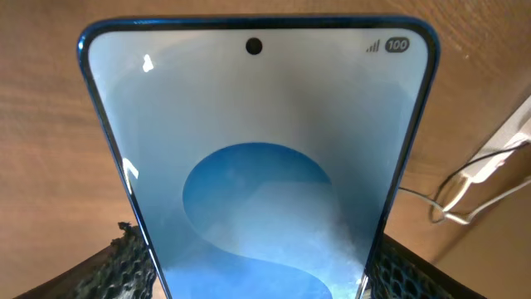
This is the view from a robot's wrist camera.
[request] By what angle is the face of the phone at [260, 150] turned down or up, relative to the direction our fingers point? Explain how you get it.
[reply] Normal (right, down, forward): (0.00, 0.50, -0.87)
Fingers: (0.01, -0.44, 0.90)
Result: down by 4 deg
